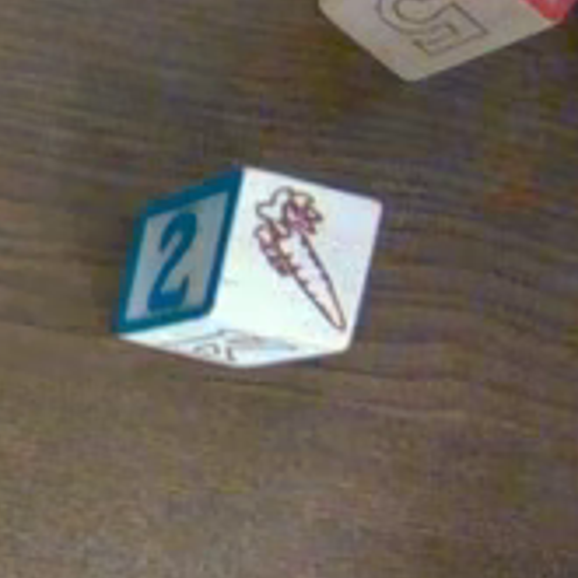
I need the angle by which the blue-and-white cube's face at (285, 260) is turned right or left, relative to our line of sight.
Right by 41 deg.

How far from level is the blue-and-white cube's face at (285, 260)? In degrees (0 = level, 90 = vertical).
1 deg.

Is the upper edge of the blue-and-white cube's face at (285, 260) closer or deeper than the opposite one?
Deeper.

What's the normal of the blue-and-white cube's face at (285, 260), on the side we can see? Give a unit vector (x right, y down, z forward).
(0.66, -0.13, -0.74)

